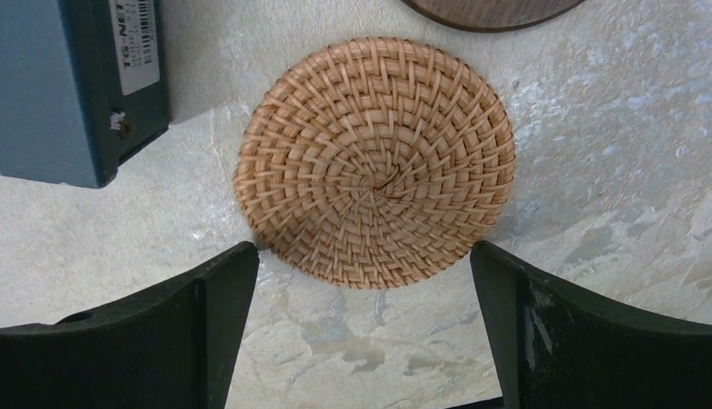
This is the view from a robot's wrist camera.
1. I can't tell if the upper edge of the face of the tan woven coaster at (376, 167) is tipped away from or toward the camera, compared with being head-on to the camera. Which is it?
toward
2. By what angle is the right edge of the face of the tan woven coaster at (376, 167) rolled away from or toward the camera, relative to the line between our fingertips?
1° toward
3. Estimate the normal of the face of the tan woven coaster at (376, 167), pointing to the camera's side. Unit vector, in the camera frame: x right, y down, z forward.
[-0.04, 0.48, -0.88]
